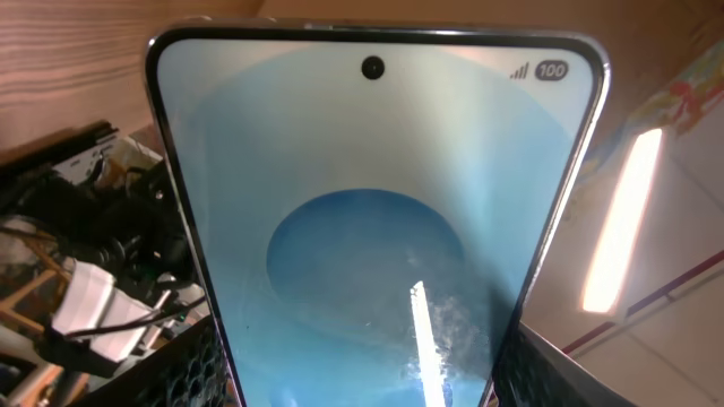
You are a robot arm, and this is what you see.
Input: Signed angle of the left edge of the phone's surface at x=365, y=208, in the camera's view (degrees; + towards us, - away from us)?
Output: -2
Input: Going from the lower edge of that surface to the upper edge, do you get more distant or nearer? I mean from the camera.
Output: Nearer
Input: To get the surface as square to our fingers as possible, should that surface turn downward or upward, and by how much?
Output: Turn it 4° upward
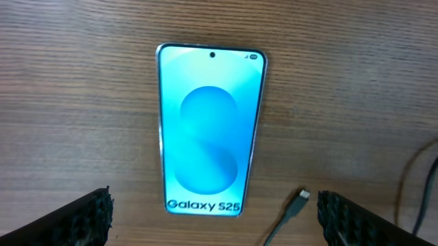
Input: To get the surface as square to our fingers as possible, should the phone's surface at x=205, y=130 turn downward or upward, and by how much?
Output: Turn it 1° downward
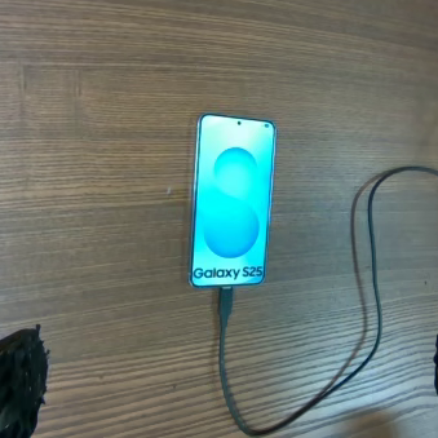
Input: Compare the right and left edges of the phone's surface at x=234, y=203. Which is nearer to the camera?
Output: The left edge
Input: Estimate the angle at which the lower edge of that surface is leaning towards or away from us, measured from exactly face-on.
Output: 6° away from us
